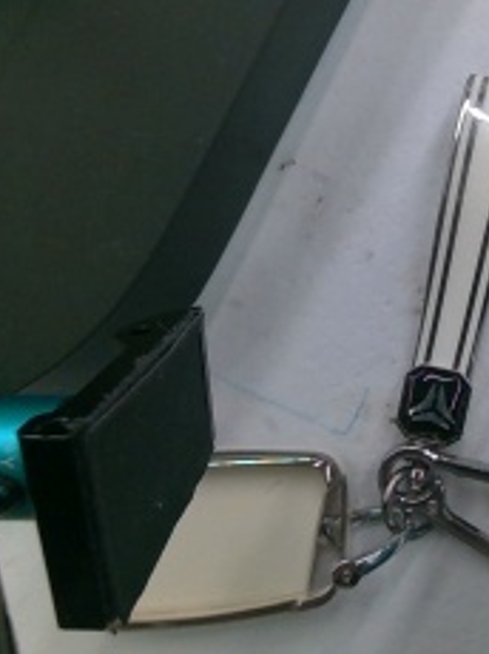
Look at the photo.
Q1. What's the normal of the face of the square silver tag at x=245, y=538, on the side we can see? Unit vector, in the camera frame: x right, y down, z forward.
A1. [-0.34, -0.13, -0.93]

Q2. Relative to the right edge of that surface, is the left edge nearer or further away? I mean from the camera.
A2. Further away.

